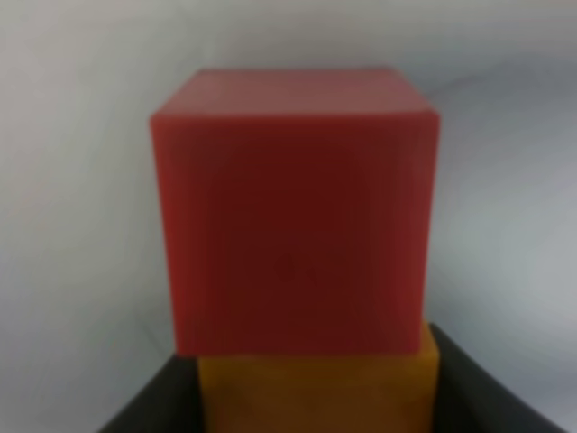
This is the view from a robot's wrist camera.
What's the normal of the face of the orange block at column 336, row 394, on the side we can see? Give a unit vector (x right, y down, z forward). x=0.02, y=0.35, z=-0.94
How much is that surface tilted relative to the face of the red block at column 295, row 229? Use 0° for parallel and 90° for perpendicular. 2 degrees
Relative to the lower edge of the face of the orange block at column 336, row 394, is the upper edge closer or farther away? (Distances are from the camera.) closer
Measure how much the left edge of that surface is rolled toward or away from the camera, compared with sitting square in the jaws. toward by 1 degree
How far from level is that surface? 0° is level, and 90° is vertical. 4 degrees
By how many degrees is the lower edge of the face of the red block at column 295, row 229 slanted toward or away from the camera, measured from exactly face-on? away by 24 degrees
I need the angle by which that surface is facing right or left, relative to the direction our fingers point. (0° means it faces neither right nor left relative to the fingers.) right by 1 degree
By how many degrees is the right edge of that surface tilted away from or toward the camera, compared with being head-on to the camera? away by 2 degrees
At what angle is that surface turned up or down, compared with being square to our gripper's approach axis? down by 1 degree
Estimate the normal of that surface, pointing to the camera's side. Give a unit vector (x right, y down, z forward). x=0.02, y=0.39, z=-0.92
